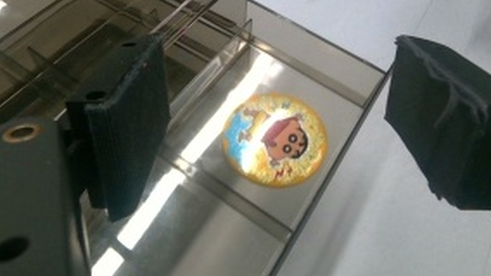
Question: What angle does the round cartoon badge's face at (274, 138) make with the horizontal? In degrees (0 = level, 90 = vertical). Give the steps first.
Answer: Normal (right, down, forward): x=0.02, y=-0.50, z=-0.87
Up: x=0.04, y=-0.47, z=-0.88
Result: 2°

